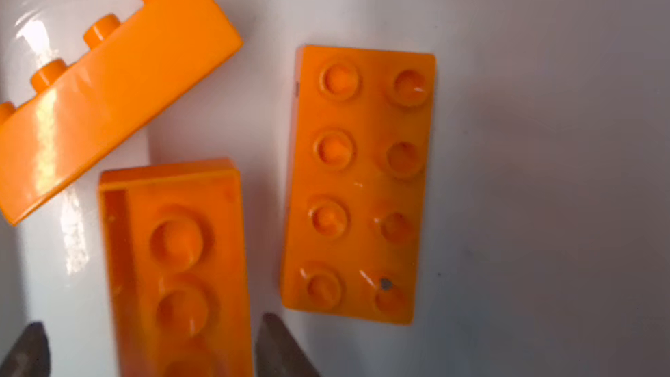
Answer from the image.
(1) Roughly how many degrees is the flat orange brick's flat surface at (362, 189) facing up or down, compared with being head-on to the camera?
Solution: 15 degrees down
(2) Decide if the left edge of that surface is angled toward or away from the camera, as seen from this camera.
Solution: Toward
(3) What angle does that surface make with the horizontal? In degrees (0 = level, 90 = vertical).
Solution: 1 degree
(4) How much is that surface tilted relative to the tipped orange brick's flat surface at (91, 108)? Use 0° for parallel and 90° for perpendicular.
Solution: 0 degrees
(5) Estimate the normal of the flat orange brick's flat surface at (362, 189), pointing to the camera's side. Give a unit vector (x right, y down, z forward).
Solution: [0.24, 0.25, -0.94]
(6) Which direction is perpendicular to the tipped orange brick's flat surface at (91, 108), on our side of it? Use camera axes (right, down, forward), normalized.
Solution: [0.23, 0.25, -0.94]
